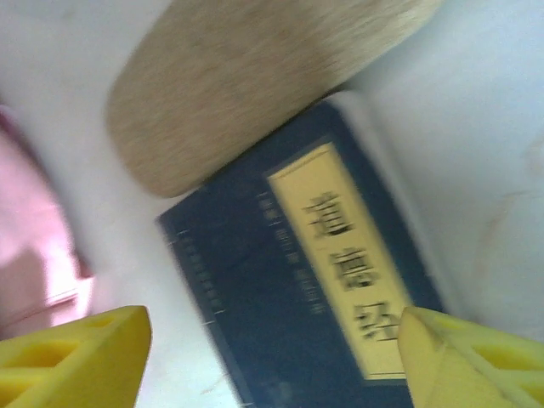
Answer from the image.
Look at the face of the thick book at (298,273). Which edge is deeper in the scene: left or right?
Left
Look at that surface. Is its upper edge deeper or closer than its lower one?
Closer
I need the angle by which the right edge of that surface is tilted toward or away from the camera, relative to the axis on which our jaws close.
Toward by 34 degrees
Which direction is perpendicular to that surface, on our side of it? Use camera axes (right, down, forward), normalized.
x=-0.56, y=0.24, z=-0.79
